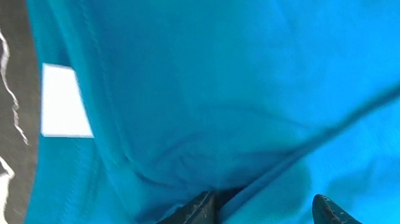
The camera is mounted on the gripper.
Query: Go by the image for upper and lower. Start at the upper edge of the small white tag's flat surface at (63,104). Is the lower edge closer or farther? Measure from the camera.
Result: farther
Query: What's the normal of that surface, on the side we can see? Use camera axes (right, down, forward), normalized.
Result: [0.06, 0.29, -0.96]
